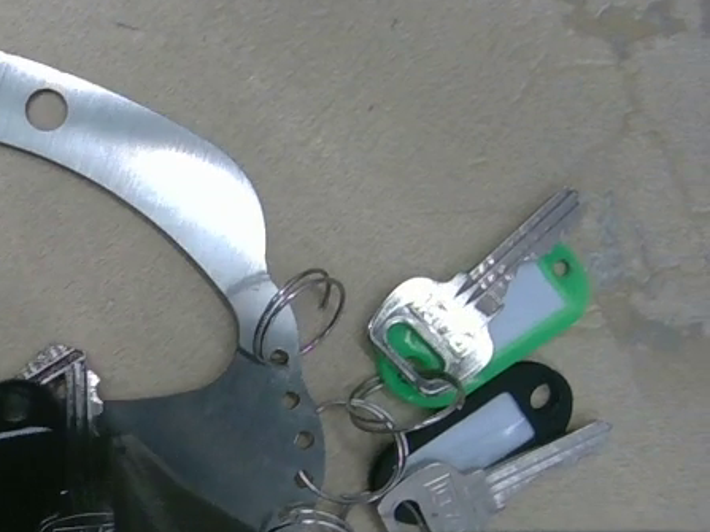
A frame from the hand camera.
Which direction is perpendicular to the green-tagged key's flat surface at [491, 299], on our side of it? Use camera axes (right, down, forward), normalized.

(0.36, -0.02, -0.93)

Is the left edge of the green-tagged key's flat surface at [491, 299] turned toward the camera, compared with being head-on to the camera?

Yes

